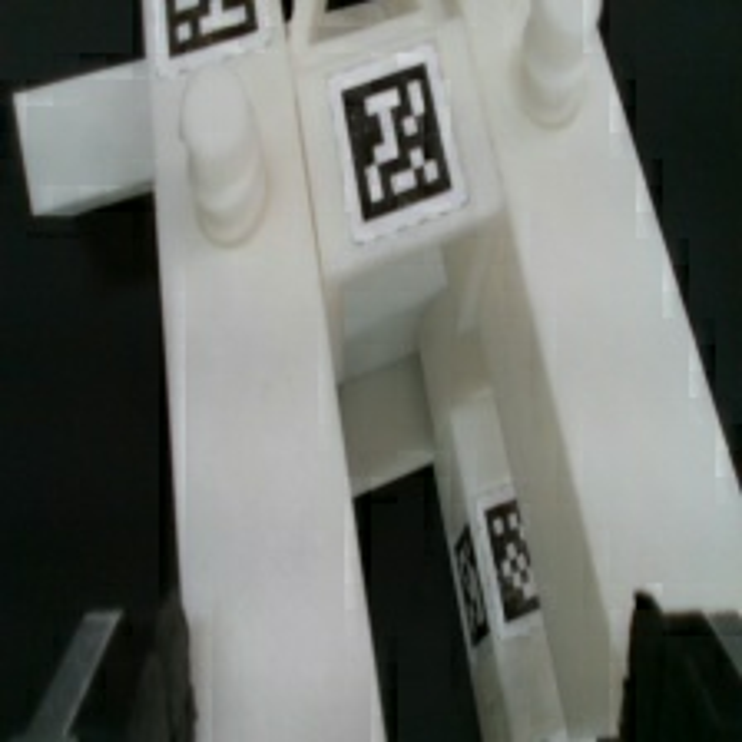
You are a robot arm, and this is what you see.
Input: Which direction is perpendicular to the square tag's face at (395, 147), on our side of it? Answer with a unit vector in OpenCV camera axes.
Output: [0.02, -0.31, -0.95]
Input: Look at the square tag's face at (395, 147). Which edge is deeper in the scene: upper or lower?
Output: The upper edge
